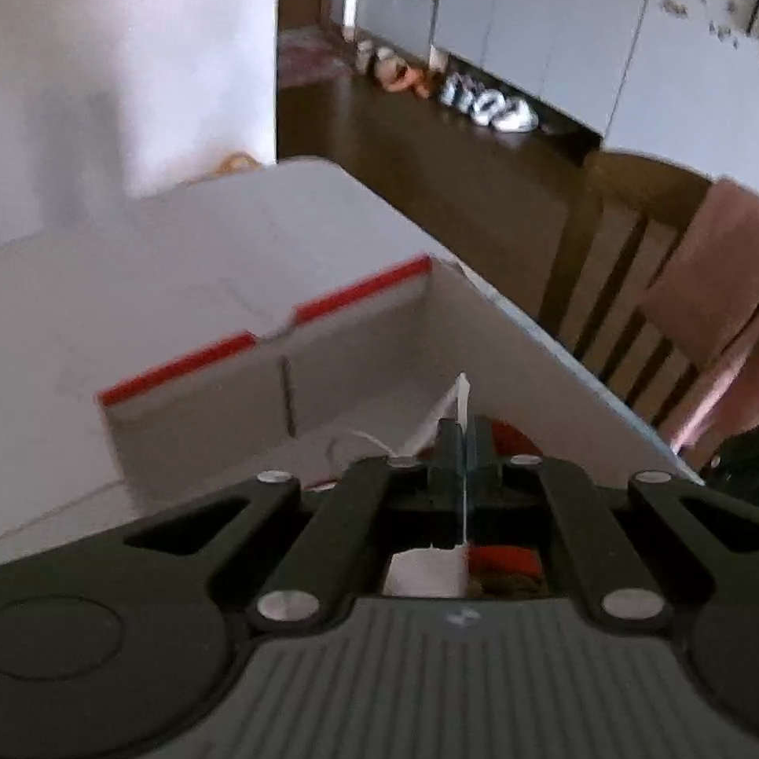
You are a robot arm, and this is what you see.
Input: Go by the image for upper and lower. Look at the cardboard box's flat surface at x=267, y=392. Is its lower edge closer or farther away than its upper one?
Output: Farther away.
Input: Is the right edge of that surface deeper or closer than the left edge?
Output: Deeper.
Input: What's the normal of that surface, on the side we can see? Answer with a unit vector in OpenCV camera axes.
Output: [0.57, 0.66, -0.49]
